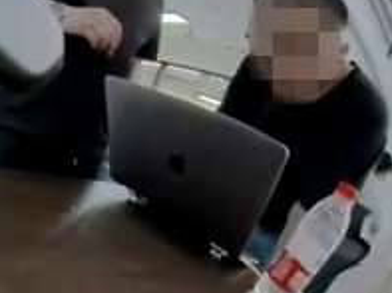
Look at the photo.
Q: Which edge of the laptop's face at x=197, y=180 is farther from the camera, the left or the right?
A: the left edge
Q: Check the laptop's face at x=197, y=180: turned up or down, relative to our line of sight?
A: down
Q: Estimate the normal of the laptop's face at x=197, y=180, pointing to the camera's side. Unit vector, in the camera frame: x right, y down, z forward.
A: (-0.56, 0.32, -0.77)
